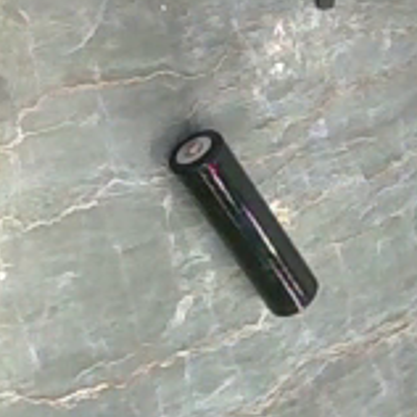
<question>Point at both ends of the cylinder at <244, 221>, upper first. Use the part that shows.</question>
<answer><188, 136> and <302, 308></answer>
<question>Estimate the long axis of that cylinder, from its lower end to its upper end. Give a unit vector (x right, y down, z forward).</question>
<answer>[-0.49, -0.70, -0.52]</answer>
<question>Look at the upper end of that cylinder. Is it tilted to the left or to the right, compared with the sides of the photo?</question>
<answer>left</answer>
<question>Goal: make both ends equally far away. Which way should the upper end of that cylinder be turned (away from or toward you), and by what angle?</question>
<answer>turn it 33 deg away from me</answer>
